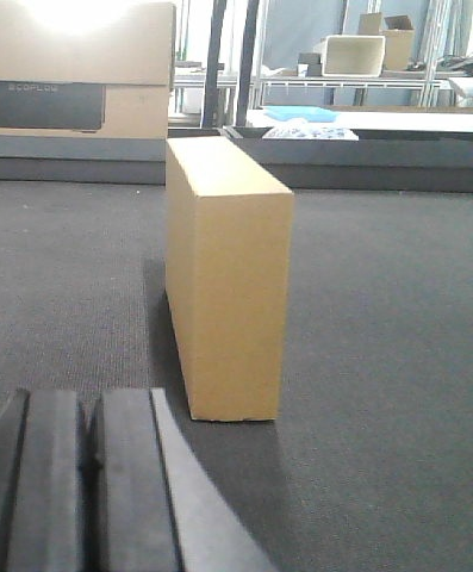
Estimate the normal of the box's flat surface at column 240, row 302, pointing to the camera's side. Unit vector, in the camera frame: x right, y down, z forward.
(0.18, 0.33, -0.93)
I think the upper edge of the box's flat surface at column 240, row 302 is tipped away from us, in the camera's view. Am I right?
nope
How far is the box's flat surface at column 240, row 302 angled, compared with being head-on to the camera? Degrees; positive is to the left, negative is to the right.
-11
